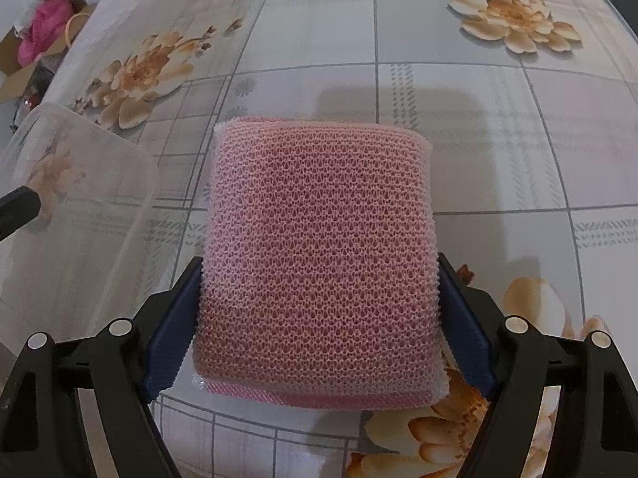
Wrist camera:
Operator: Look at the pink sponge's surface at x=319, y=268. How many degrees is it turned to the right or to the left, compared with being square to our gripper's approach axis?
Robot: 3 degrees left.
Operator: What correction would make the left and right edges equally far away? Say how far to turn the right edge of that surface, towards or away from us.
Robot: Turn it 3 degrees away from us.
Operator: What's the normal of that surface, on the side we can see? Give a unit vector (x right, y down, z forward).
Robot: [-0.05, -0.14, -0.99]
